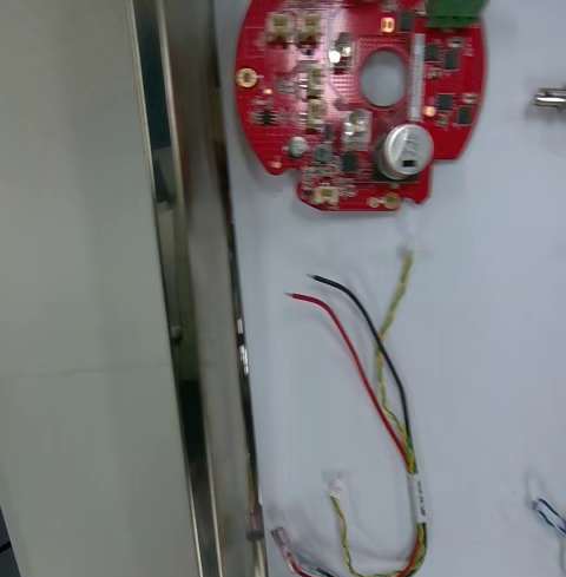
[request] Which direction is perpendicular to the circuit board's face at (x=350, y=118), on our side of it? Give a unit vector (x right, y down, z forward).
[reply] [0.05, 0.08, -1.00]
